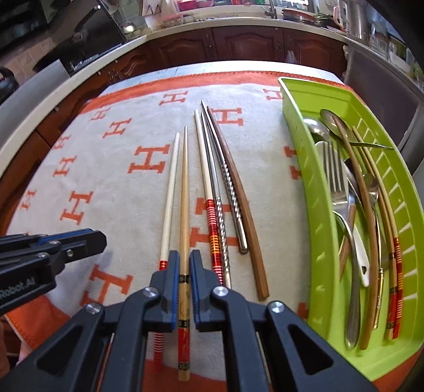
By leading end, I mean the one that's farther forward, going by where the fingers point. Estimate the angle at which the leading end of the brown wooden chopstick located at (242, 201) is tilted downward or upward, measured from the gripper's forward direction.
44° up
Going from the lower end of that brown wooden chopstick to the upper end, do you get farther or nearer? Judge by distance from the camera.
Farther
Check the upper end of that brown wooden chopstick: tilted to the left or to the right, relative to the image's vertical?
Left
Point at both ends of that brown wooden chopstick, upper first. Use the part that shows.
(208, 106) and (264, 299)
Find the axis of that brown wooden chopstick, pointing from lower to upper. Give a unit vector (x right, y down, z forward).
[-0.16, -0.81, 0.56]
